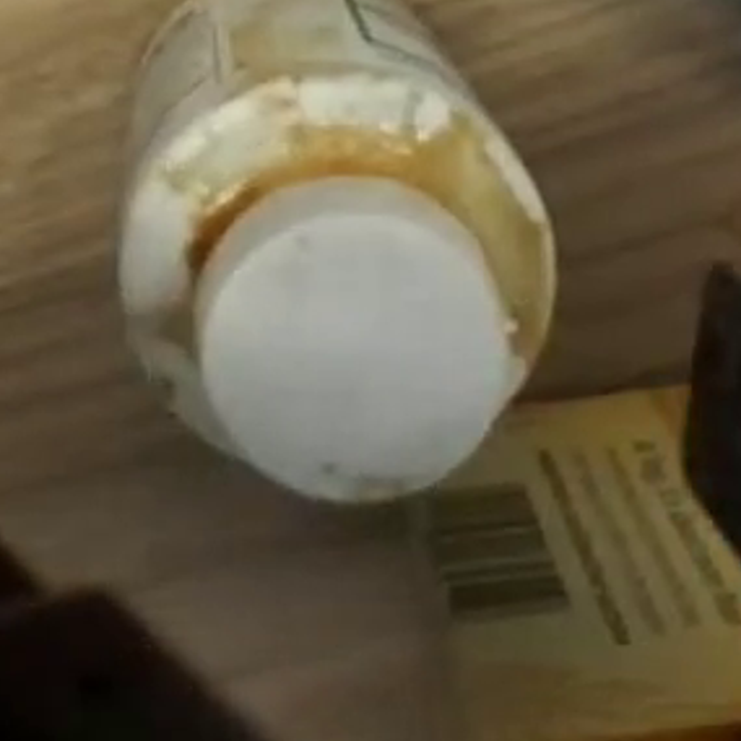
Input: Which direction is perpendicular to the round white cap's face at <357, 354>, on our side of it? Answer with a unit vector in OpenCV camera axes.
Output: (0.05, 0.41, -0.91)
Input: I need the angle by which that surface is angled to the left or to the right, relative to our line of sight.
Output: To the right by 3 degrees.
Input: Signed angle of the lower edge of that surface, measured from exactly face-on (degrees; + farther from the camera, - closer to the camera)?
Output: 24
